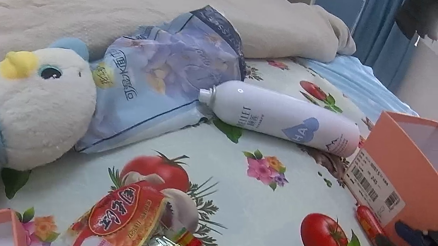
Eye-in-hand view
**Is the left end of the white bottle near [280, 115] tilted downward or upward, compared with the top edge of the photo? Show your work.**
Ends: left [199, 93]; right [357, 145]
Result: upward

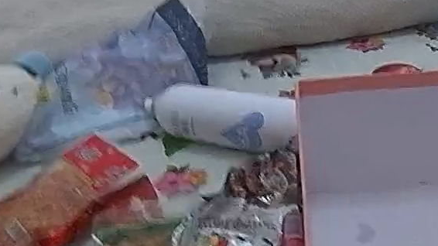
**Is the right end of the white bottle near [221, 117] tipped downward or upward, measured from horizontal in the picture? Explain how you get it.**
Ends: right [296, 132]; left [147, 103]
Result: downward

